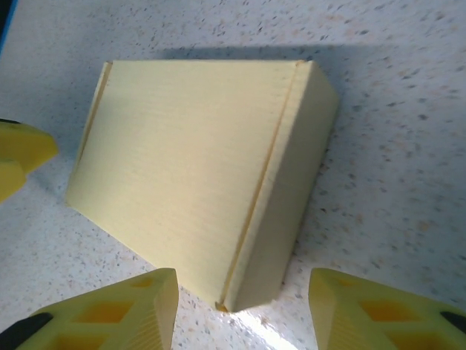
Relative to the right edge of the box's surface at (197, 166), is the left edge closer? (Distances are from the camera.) No
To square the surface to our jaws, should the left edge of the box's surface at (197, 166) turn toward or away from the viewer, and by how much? Turn it 33 degrees toward the viewer
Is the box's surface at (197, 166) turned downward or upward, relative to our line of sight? Up
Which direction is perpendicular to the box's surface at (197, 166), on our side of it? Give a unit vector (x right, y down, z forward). [-0.57, -0.19, -0.80]
